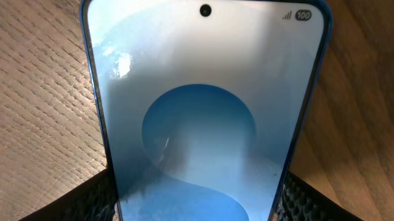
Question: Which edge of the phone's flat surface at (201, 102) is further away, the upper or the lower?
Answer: lower

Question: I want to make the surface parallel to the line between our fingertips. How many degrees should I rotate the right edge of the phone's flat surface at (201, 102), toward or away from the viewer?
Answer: turn it 2 deg away from the viewer

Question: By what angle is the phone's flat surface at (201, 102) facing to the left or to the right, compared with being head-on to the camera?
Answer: 1 deg left

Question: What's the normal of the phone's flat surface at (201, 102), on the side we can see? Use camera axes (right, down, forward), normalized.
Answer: x=-0.04, y=0.38, z=-0.92

